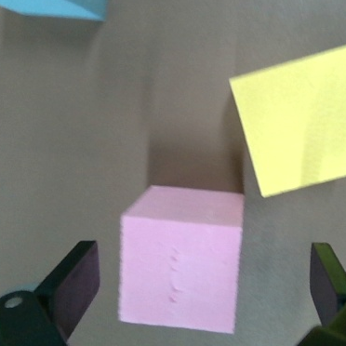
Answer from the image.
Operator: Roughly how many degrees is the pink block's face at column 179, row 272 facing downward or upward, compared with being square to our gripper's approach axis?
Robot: downward by 1°
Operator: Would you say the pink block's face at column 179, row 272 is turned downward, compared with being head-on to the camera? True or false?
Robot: true
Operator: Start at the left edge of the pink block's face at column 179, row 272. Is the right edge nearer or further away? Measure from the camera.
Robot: nearer
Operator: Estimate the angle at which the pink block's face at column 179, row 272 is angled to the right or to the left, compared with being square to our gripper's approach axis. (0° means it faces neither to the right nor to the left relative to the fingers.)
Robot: to the left by 3°
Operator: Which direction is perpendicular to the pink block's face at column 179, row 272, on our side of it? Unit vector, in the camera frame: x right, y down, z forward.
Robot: x=-0.19, y=0.23, z=-0.95
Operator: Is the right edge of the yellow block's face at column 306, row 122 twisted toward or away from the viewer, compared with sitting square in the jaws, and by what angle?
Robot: toward the viewer by 4°
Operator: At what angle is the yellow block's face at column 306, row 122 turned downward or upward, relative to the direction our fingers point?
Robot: downward by 1°
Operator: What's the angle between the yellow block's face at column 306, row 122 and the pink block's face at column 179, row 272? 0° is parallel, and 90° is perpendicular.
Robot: 1°
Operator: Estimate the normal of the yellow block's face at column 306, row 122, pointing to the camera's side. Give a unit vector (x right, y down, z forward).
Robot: x=-0.21, y=0.23, z=-0.95
